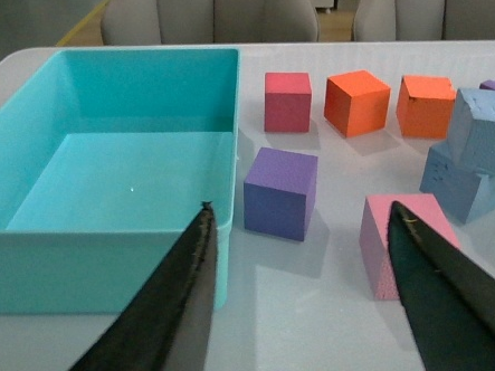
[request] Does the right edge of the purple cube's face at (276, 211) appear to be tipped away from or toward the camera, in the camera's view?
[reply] Toward
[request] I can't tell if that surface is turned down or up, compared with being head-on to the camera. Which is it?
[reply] Down
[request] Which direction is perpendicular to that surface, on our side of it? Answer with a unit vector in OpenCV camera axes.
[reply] x=-0.28, y=0.65, z=-0.70
